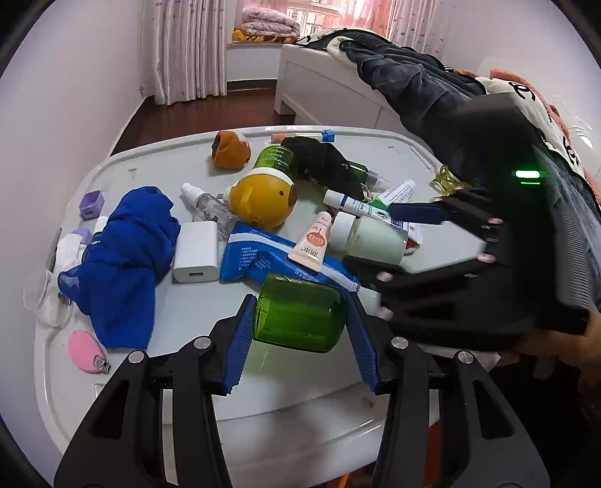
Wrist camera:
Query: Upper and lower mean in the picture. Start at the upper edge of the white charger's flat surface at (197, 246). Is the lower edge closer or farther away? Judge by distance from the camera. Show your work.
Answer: Normal (right, down, forward): x=0.19, y=-0.65, z=-0.74
Result: Closer.
